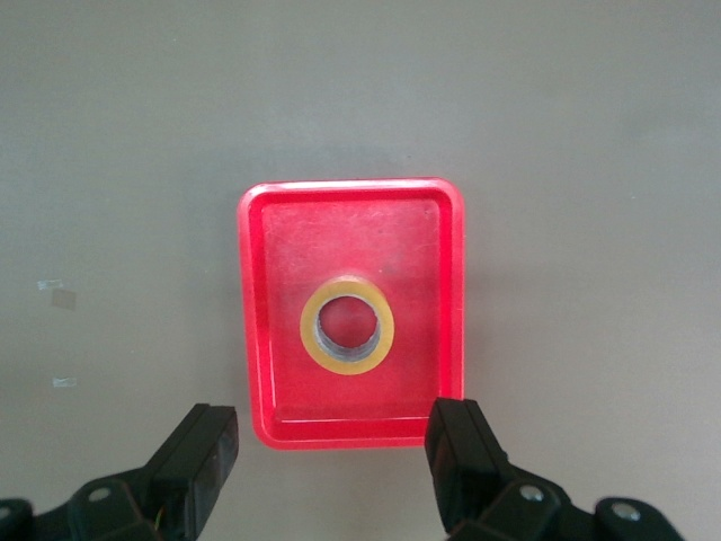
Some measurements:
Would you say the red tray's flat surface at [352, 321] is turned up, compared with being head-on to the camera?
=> no
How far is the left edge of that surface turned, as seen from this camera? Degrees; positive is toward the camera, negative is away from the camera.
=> -1
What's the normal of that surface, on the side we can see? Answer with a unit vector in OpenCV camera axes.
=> [0.00, 0.14, -0.99]
